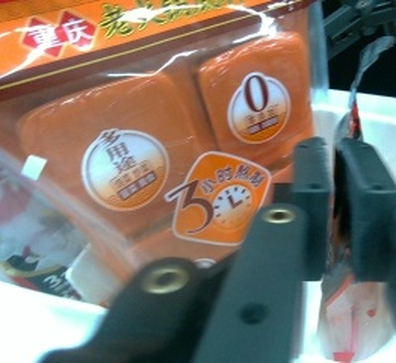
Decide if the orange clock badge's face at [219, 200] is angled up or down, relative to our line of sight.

down

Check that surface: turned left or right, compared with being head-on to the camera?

right

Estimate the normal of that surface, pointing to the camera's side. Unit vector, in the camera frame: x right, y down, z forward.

x=0.34, y=0.34, z=-0.87

